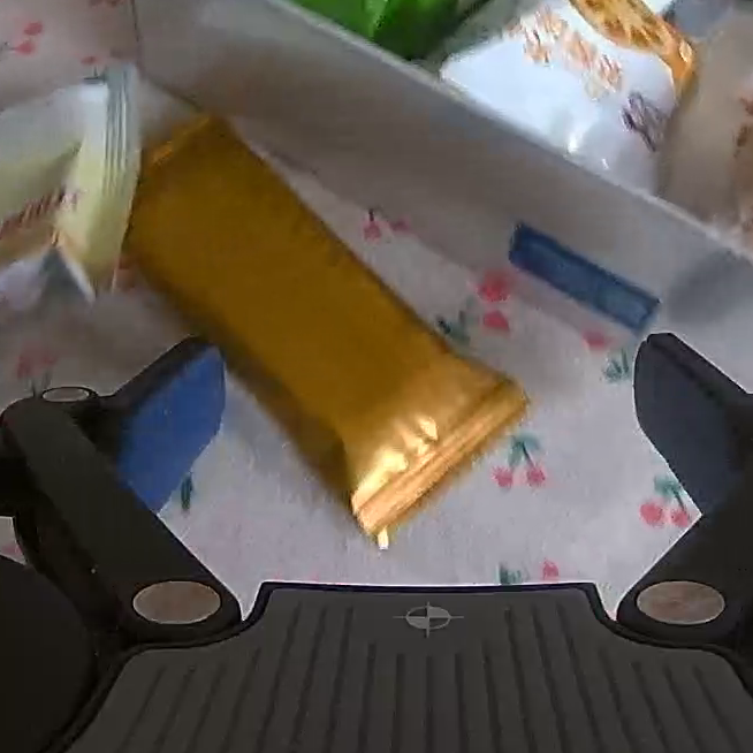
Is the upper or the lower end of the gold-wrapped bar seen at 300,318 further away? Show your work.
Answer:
Ends: upper 154,151; lower 453,479
Axis, lower to upper (right, down, forward): (-0.65, -0.68, 0.33)
Result: the upper end
